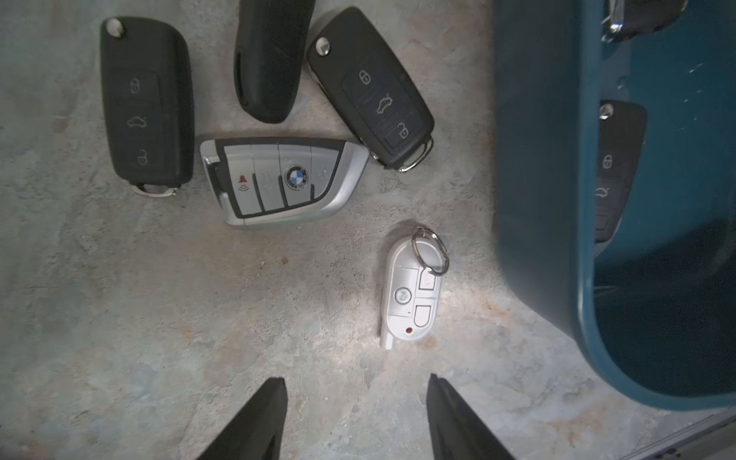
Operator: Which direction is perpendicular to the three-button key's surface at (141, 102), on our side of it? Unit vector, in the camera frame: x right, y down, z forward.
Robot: [0.01, 0.15, -0.99]
